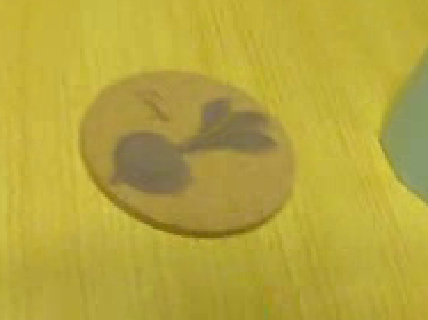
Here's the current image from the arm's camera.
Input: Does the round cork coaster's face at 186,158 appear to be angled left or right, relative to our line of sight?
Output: right
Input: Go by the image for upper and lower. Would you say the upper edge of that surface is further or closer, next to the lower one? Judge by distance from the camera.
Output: further
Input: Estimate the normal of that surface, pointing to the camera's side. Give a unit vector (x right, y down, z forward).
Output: x=0.27, y=-0.63, z=-0.73
